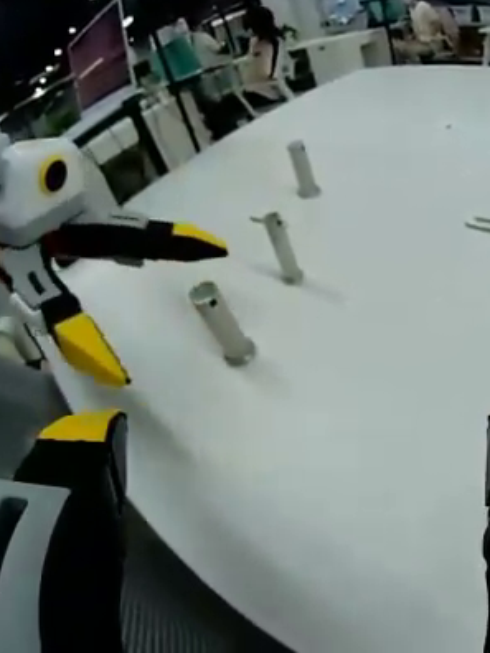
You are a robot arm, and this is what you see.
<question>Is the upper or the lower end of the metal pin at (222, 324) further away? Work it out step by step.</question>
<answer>Ends: upper (199, 283); lower (246, 363)
Axis, lower to upper (right, down, forward): (-0.34, -0.64, -0.69)
Result: lower</answer>
